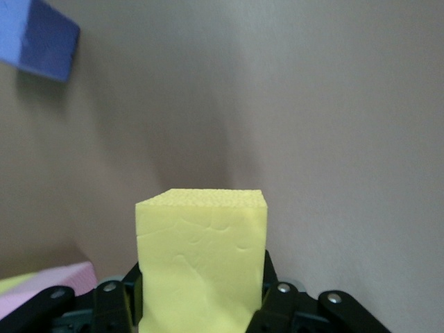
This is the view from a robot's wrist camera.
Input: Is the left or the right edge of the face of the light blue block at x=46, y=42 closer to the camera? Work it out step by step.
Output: Normal (right, down, forward): [0.95, 0.28, -0.11]
Result: The left edge.
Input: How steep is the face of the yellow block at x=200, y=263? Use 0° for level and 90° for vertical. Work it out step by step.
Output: Normal (right, down, forward): [-0.10, 0.06, -0.99]
Up: [-0.13, 0.05, -0.99]
Result: 2 deg.
